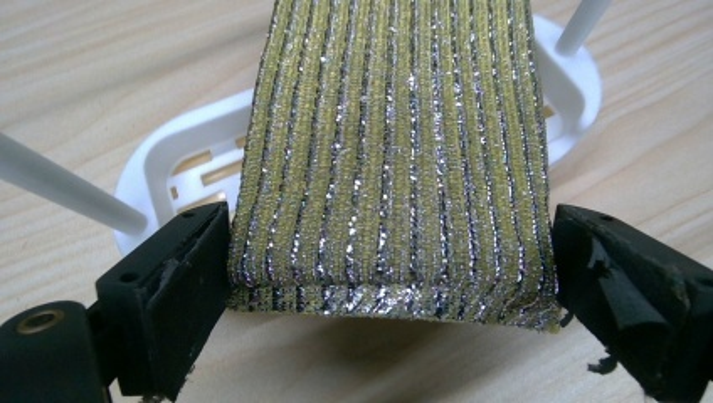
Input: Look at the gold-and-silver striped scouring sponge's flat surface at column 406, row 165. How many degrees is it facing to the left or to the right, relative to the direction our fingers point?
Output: 3° left
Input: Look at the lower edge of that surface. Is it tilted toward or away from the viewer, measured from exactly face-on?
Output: toward
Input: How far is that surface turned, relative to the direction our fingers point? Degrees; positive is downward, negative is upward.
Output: -37
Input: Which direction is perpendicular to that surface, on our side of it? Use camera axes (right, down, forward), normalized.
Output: (-0.04, -0.32, -0.95)
